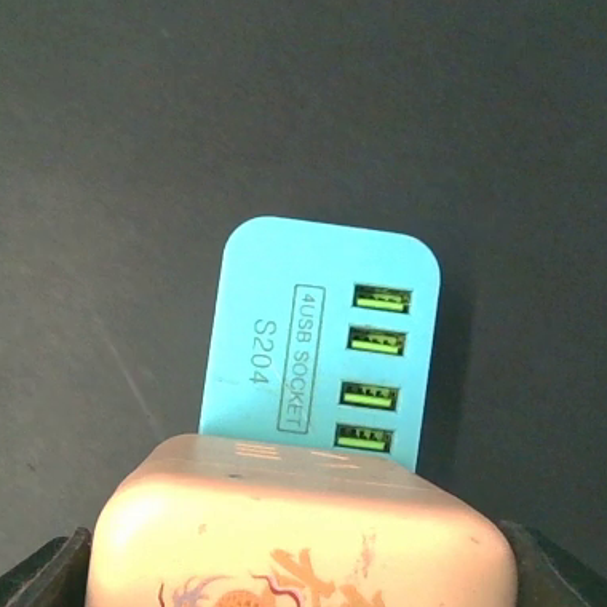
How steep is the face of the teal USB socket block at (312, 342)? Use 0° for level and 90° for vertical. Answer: 3 deg
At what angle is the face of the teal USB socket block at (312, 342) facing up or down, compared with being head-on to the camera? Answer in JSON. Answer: {"direction": "up", "degrees": 3}
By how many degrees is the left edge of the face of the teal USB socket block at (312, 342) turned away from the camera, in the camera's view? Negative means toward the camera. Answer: -5
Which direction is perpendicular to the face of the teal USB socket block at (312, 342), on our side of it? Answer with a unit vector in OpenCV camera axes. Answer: (0.07, -0.11, -0.99)
